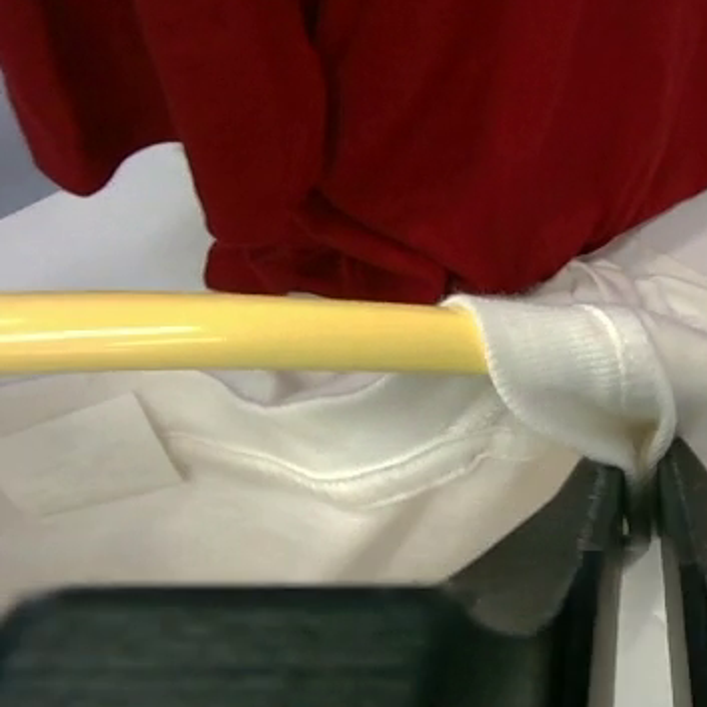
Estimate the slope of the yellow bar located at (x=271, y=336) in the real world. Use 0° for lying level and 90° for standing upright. 27 degrees
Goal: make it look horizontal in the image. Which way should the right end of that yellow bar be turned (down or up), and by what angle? turn it 1 degree up
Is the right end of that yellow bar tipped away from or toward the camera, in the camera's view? away from the camera
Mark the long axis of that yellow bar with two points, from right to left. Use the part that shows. (x=486, y=340) and (x=0, y=330)
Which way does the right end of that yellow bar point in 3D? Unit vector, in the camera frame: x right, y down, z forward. [0.96, 0.01, 0.28]
